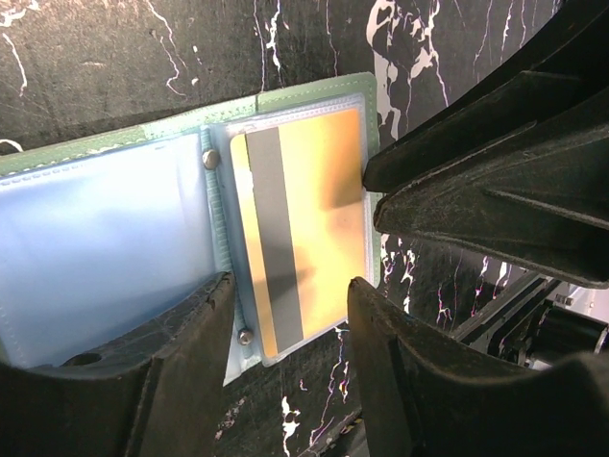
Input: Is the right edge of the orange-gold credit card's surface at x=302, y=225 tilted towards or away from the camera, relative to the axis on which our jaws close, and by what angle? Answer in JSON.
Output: {"direction": "away", "degrees": 38}
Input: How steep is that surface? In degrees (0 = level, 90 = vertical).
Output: 4 degrees.
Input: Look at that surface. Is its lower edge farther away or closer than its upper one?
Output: Farther away.
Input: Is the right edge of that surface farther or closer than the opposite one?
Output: Farther.
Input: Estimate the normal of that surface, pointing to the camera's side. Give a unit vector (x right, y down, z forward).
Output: (0.63, 0.27, -0.73)
